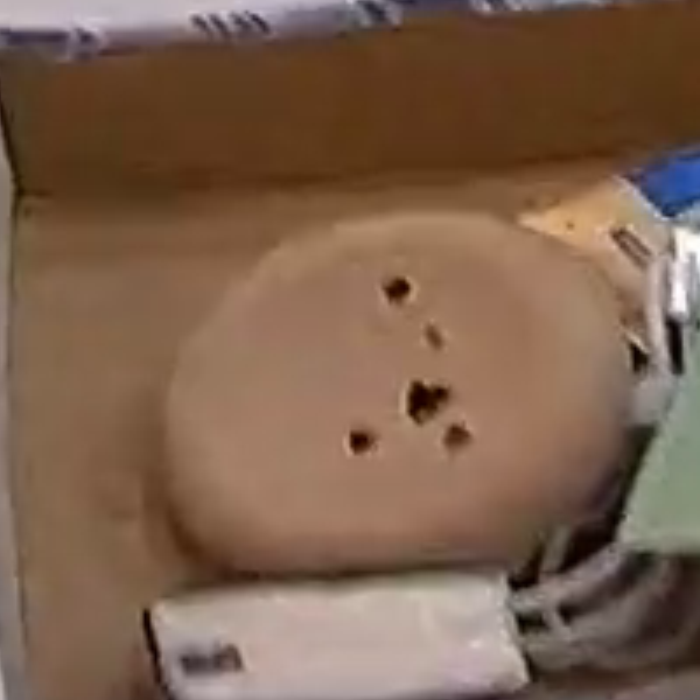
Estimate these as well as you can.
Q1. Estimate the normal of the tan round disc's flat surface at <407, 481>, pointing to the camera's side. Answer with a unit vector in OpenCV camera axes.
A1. [-0.29, -0.49, -0.82]

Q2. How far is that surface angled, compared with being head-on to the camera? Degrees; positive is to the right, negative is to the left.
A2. -18

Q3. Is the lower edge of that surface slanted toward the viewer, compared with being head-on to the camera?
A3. Yes

